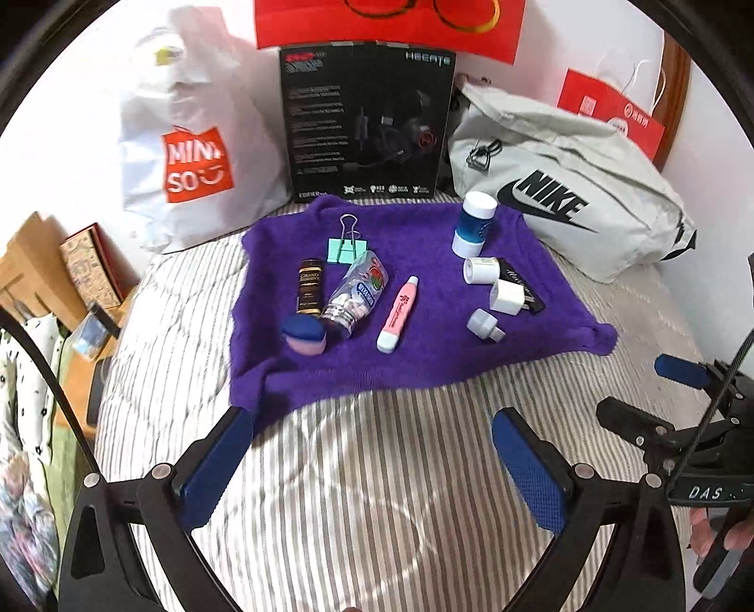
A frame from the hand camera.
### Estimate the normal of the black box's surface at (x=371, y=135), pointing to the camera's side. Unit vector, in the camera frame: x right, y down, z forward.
(0.13, 0.79, -0.60)

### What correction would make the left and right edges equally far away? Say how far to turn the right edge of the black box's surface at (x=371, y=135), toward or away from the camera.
turn it toward the camera by 7 deg

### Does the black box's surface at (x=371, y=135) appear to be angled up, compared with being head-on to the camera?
no

